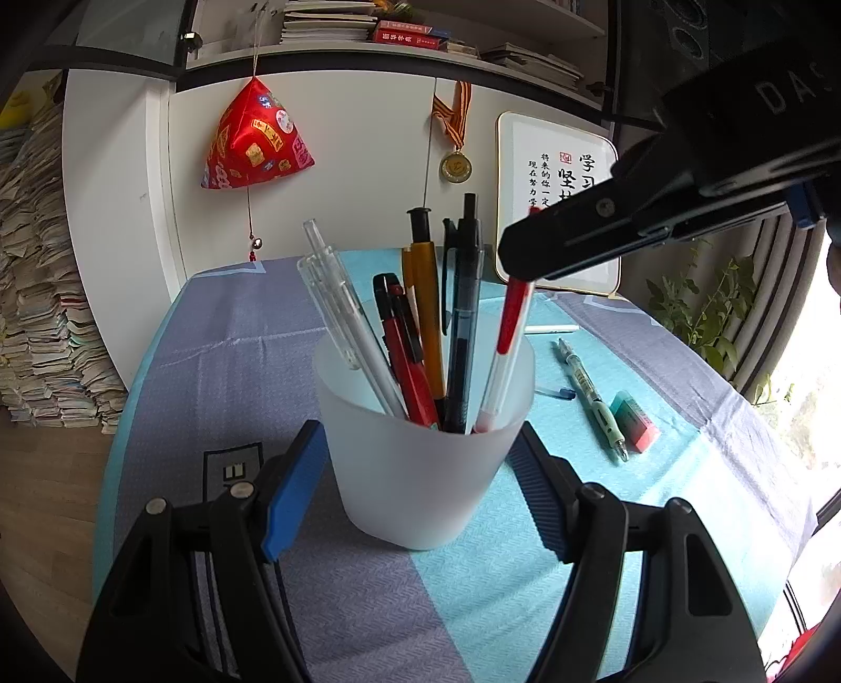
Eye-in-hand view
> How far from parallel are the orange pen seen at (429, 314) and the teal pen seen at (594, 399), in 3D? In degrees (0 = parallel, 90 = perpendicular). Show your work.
Ends: upper (419, 207); lower (438, 420)
Axis, lower to upper (right, down, forward): x=-0.10, y=-0.97, z=-0.23
Other ends: upper (558, 338); lower (626, 461)
Other axis, lower to upper: x=-0.03, y=-0.57, z=0.82
Result: 68 degrees
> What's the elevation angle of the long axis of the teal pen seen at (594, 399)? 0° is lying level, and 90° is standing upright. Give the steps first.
Ends: upper (558, 338); lower (626, 461)
Axis, lower to upper (right, down, forward): x=-0.03, y=-0.57, z=0.82
Up: x=0.09, y=-0.81, z=-0.58
Result: 1 degree
